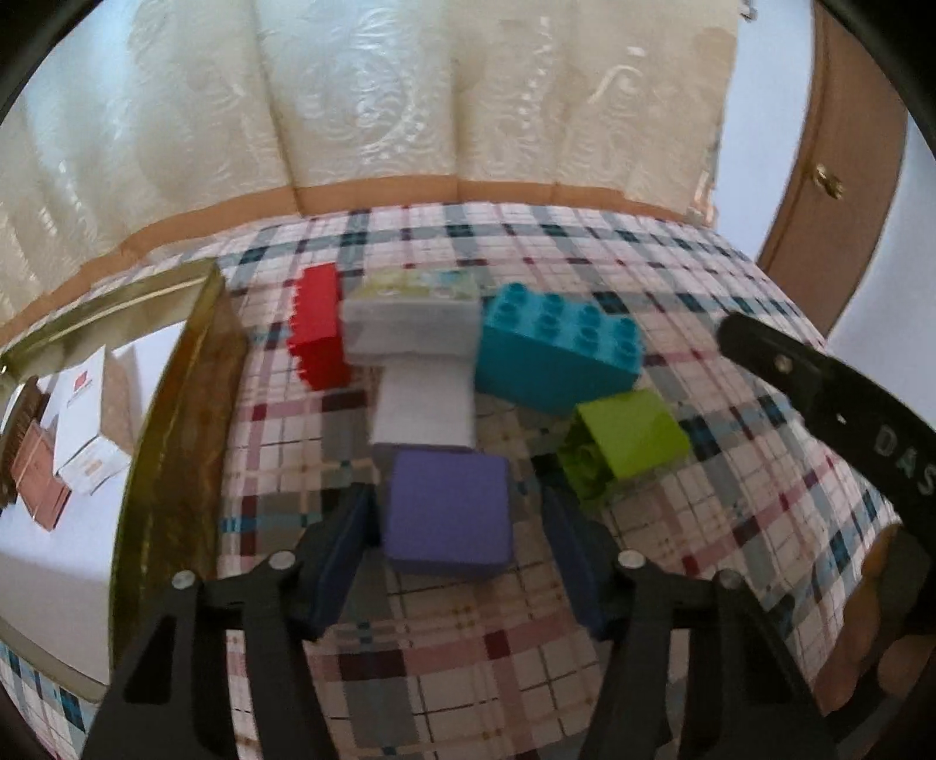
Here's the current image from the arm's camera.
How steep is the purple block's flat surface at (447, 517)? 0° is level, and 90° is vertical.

1°.

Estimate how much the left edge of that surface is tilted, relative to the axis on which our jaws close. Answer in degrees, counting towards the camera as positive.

1

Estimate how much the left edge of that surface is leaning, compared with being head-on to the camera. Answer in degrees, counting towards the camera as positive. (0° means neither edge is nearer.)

1

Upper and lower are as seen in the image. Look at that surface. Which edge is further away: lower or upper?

Upper.

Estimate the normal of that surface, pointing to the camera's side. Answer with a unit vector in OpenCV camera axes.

[0.06, -0.66, -0.74]

